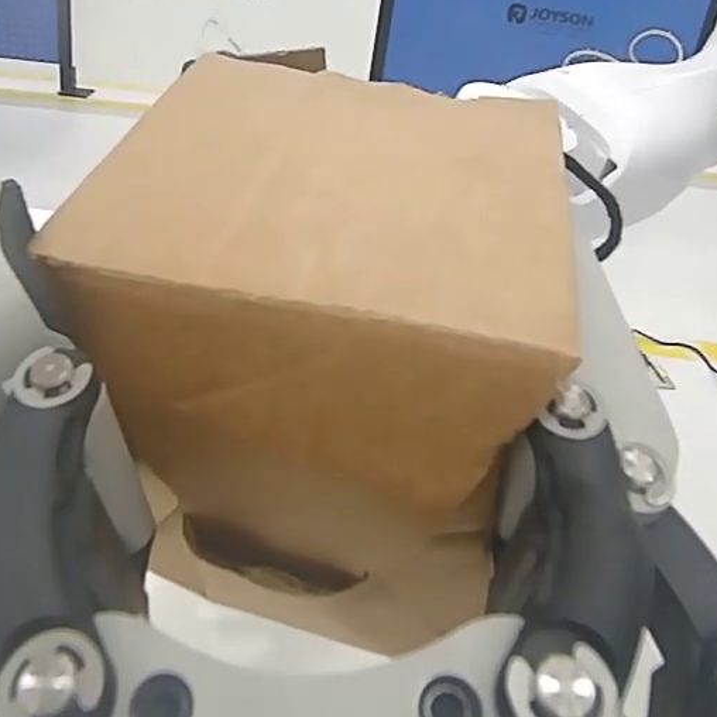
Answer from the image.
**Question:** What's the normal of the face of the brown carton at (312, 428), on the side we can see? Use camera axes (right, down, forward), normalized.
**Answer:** (-0.16, 0.70, -0.70)

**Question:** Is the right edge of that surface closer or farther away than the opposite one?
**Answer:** Closer.

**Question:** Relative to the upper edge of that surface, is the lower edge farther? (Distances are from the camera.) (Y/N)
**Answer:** Y

